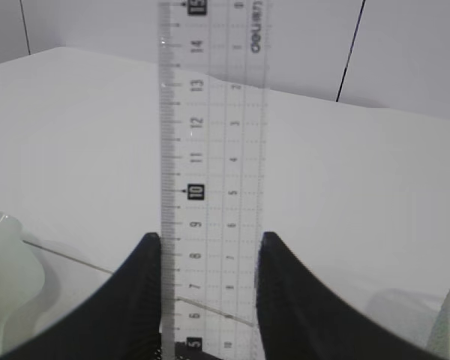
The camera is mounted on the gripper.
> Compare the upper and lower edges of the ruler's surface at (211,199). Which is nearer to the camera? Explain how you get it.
Normal (right, down, forward): x=0.04, y=0.24, z=-0.97
Result: the upper edge
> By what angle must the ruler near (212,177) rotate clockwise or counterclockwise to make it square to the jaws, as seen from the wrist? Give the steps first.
Ends: upper (214,0); lower (210,359)
Axis, lower to upper (right, down, forward): x=0.02, y=-0.97, z=-0.23
Fingers: x=-0.06, y=-0.45, z=0.89
Result: 0 degrees
